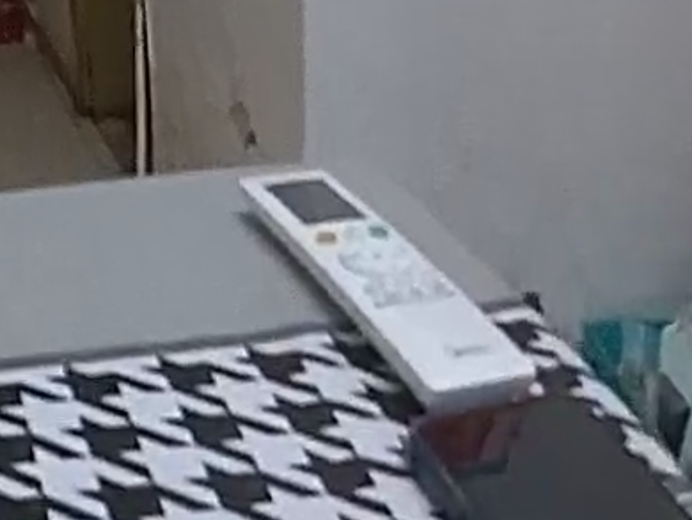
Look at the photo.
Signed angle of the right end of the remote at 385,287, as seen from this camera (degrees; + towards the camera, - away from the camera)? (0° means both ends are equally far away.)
50
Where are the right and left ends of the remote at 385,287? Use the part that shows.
509,416 and 253,164
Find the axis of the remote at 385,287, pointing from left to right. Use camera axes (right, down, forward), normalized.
x=0.47, y=0.42, z=-0.78
